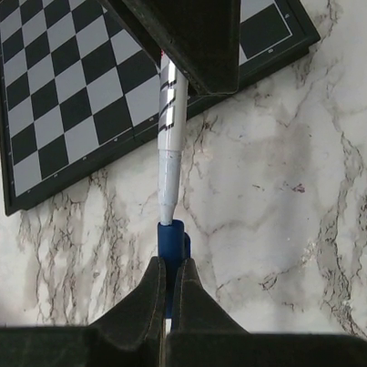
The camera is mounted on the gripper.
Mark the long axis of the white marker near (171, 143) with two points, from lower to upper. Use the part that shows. (167, 225) and (175, 54)
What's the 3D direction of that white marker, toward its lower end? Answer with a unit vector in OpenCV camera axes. (-0.06, 0.94, 0.32)
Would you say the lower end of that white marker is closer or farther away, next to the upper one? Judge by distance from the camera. Farther away.
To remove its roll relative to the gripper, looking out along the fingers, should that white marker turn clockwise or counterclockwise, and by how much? Turn it 5° CCW.
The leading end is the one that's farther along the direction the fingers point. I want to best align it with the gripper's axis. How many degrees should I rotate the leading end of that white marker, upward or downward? Turn it 65° down.
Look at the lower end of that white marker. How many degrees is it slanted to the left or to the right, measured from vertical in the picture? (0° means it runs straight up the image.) 3° left.
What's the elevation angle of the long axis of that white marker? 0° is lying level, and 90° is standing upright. 33°.
